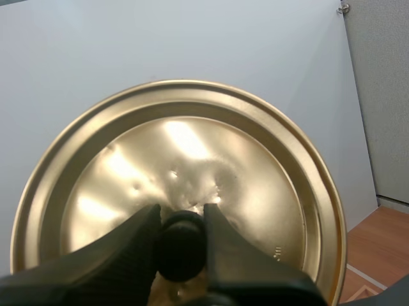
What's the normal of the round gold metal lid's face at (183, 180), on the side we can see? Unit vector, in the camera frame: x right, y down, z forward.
[0.00, -0.09, -1.00]

